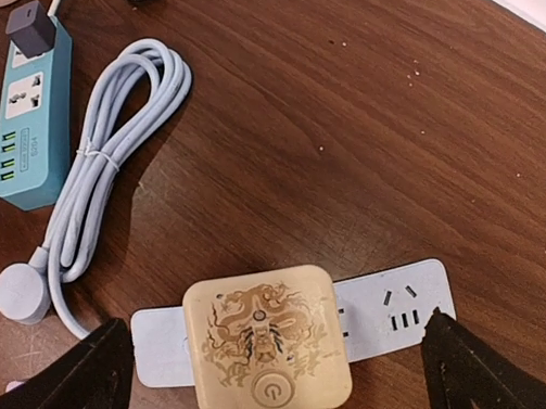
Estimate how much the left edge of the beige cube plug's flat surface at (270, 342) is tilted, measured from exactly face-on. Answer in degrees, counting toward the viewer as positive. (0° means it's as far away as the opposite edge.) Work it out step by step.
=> Normal (right, down, forward): (-0.02, -0.26, -0.96)
Result: -2
